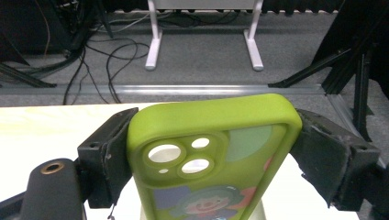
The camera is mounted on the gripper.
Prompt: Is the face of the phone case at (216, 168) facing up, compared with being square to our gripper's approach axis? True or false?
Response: False

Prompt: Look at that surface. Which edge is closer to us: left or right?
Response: Left

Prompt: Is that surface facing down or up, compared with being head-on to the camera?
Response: Down

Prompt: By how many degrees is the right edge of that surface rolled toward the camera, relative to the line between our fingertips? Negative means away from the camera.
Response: -10

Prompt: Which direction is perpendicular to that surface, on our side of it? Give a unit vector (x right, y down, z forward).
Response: (0.18, 0.62, -0.76)

